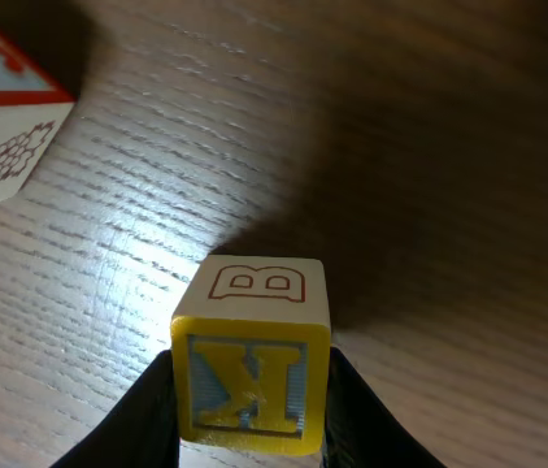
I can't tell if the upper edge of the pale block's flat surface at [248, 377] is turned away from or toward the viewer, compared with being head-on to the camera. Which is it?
Toward
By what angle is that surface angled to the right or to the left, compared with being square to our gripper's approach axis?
5 degrees left
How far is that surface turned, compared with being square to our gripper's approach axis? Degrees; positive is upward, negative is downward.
10
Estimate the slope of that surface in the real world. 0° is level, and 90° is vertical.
5 degrees
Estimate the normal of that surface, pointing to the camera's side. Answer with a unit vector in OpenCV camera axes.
(-0.03, 0.25, -0.97)
